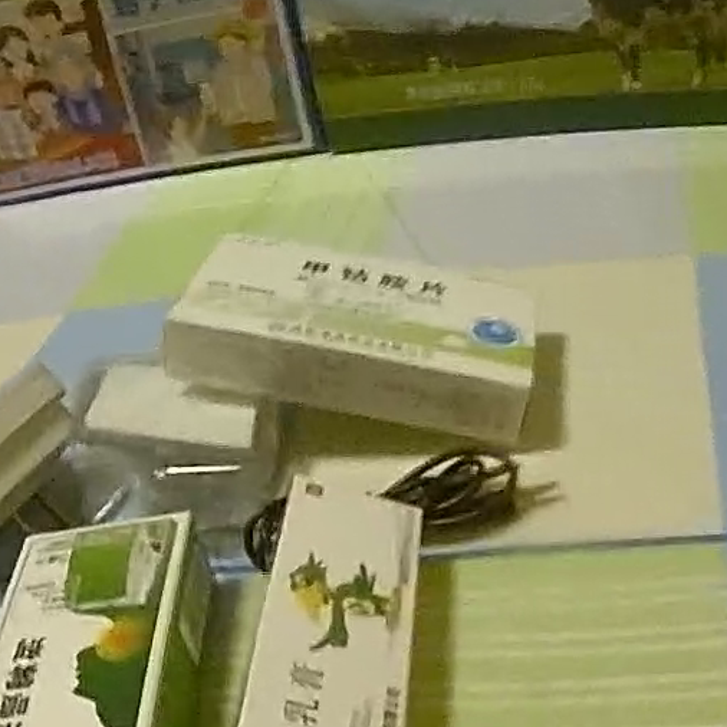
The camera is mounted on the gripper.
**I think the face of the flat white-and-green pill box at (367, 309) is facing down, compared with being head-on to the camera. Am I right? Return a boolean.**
False

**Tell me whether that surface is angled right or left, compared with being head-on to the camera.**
Right

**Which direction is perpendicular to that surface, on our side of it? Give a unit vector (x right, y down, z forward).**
(0.10, -0.83, -0.55)

